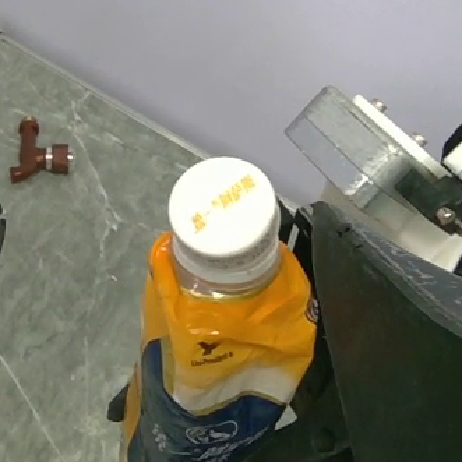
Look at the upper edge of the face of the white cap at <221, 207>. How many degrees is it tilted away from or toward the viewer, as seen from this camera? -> Away by 21°.
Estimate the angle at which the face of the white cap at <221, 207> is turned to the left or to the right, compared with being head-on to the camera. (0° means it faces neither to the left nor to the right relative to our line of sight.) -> Left by 4°.
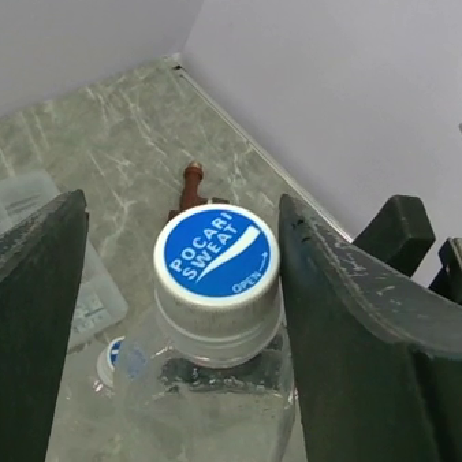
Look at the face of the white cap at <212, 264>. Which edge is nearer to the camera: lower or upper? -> Lower.
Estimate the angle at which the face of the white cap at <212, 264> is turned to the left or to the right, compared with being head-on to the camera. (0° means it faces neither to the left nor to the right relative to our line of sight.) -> Left by 3°.
